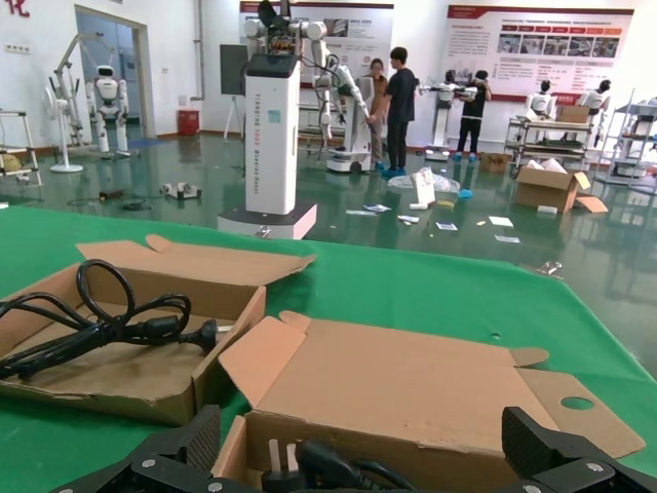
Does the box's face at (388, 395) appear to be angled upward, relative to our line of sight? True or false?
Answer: true
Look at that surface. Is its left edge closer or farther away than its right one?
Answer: closer
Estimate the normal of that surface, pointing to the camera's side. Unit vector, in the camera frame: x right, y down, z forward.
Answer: x=0.11, y=-0.98, z=-0.16
